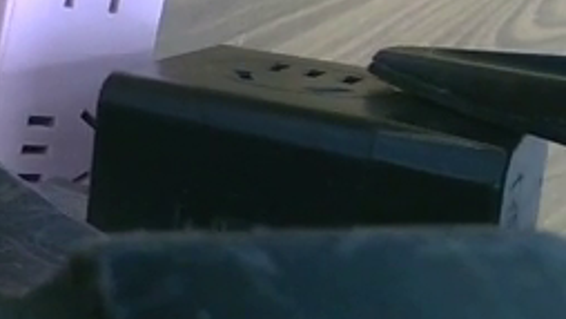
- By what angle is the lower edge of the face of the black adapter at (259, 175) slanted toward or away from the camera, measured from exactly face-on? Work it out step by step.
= Normal (right, down, forward): (-0.30, 0.22, -0.93)
Result: Away by 14 degrees.
